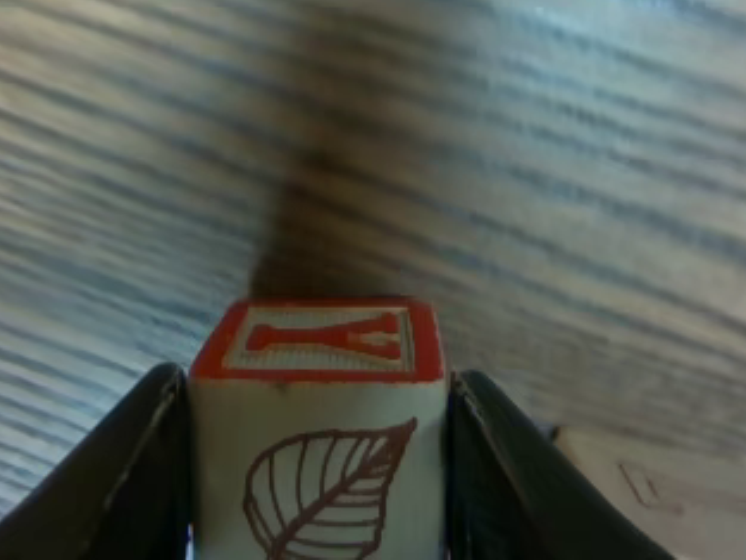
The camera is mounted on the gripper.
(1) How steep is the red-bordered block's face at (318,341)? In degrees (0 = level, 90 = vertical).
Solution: 87°
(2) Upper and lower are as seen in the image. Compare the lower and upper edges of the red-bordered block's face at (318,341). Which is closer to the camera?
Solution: lower
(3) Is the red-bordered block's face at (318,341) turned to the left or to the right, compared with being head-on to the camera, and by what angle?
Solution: 2° right
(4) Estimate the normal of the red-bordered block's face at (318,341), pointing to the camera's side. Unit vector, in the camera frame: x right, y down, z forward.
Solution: (0.03, -0.95, -0.31)
